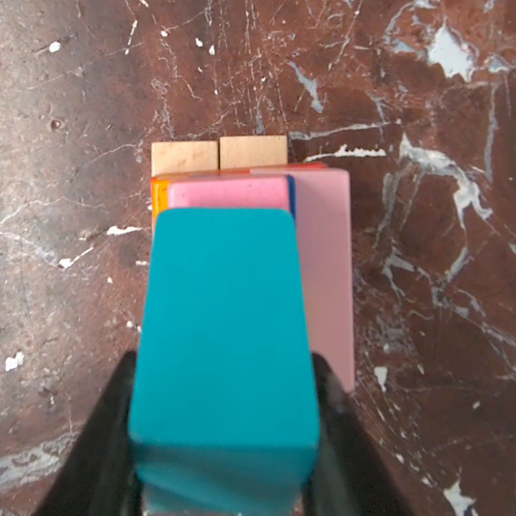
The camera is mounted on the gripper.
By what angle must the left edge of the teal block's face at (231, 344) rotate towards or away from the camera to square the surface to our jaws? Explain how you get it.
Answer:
Normal (right, down, forward): x=0.07, y=-0.57, z=-0.82
Line between the fingertips: x=1.00, y=-0.02, z=0.09
Result: 0°.
